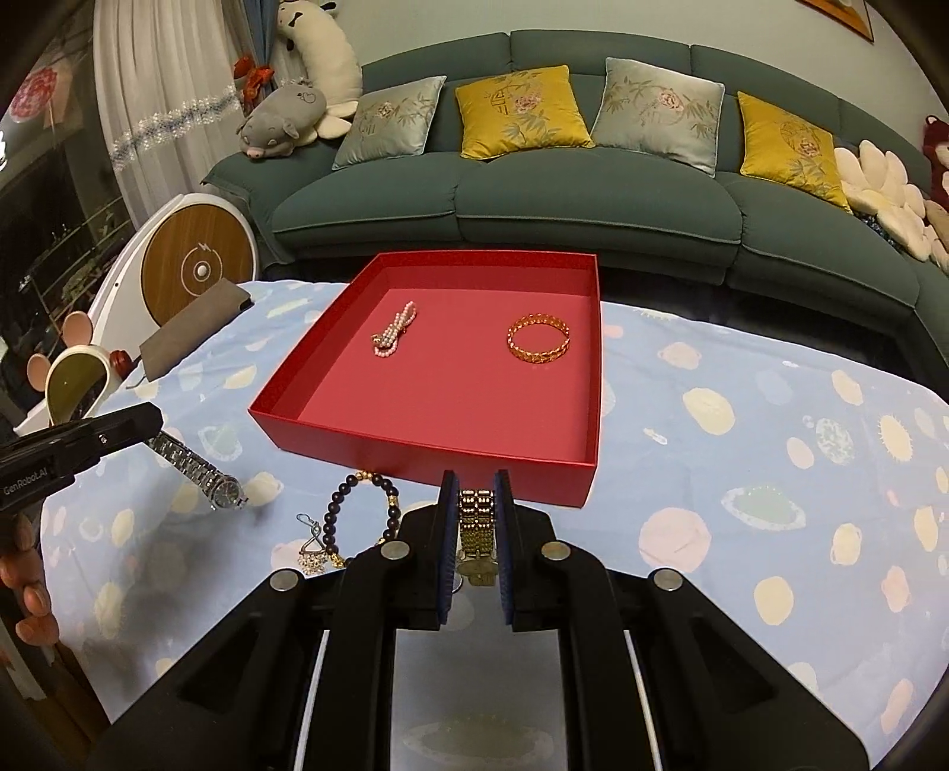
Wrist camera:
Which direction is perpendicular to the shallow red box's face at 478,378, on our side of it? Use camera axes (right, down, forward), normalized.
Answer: (-0.12, -0.69, -0.72)
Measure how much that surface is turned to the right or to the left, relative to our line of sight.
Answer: 9° to the left
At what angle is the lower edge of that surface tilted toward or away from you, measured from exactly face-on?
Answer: 45° toward me
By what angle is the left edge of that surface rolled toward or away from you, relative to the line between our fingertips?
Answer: 7° away from me
